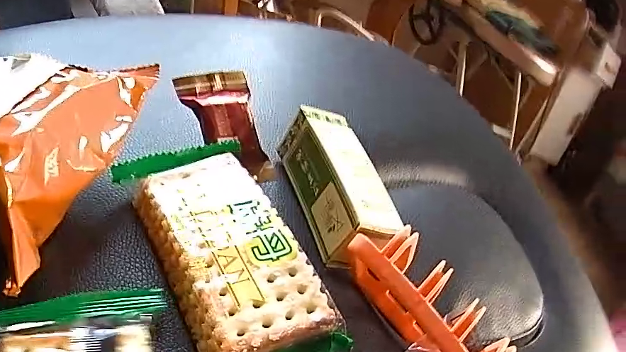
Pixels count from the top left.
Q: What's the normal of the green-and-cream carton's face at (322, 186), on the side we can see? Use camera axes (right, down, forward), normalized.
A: (-0.80, -0.11, -0.59)
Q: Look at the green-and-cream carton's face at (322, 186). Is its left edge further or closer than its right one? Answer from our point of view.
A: Further.
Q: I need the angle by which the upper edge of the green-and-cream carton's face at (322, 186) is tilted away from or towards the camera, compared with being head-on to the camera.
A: 10° away from the camera.
